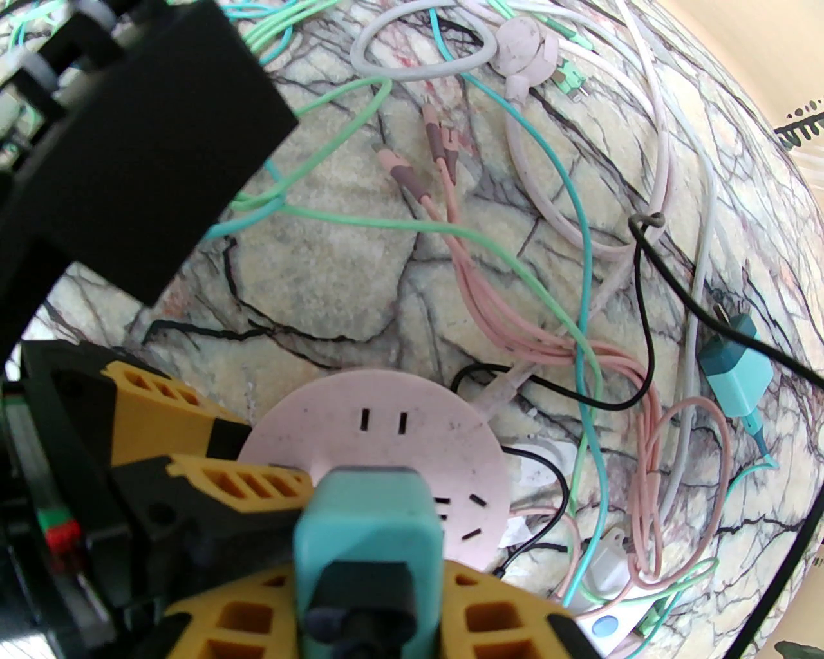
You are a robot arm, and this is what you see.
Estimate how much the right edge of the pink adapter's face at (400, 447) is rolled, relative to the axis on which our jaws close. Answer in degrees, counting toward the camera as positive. -3
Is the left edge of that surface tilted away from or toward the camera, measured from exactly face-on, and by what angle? 7° toward the camera
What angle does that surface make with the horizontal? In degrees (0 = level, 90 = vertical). 3°
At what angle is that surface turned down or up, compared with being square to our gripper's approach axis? 28° up
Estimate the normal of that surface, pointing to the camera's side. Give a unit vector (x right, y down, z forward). (0.14, -0.02, -0.99)
